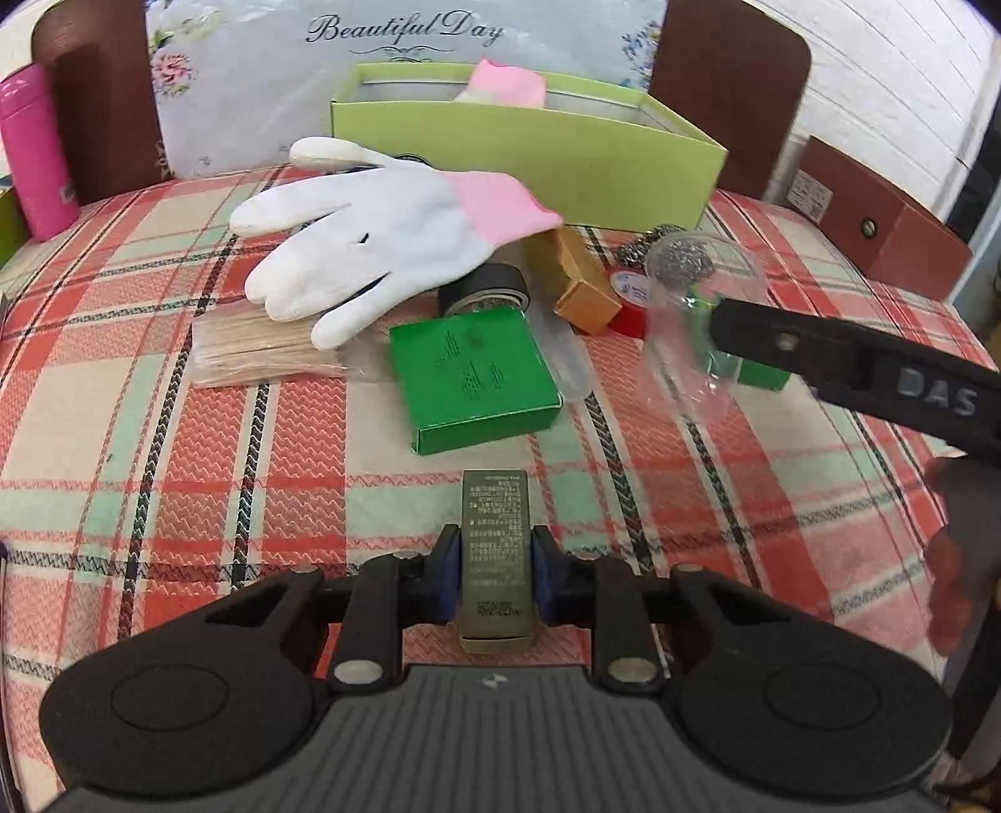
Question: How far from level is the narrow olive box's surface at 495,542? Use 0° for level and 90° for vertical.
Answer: 9°

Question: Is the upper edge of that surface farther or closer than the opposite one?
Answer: farther

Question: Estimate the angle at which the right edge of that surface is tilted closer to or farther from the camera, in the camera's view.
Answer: 1° closer to the camera

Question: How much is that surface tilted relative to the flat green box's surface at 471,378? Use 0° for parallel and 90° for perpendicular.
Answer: 10°

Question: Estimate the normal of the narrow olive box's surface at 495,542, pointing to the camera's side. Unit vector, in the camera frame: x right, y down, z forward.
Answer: (-0.01, -0.67, -0.74)

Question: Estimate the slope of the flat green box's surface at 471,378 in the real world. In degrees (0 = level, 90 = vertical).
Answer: 4°

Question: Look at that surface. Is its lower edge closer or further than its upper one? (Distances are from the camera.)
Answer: closer

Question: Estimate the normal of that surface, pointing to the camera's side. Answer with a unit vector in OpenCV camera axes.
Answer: (0.12, -0.57, -0.81)

